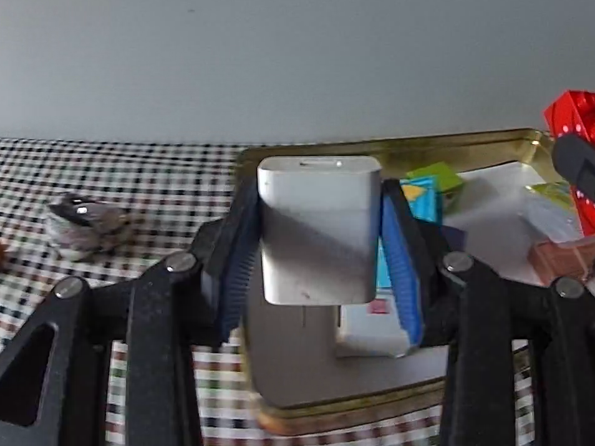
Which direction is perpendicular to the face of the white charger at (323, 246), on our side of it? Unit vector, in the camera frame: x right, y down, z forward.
(-0.11, 0.57, -0.81)
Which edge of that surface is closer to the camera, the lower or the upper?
upper
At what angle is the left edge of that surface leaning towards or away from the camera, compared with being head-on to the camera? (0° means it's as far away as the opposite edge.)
4 degrees away
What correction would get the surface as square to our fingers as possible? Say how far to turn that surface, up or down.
0 degrees
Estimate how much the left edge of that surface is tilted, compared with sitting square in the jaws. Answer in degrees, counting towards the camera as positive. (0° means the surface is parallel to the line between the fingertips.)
-4
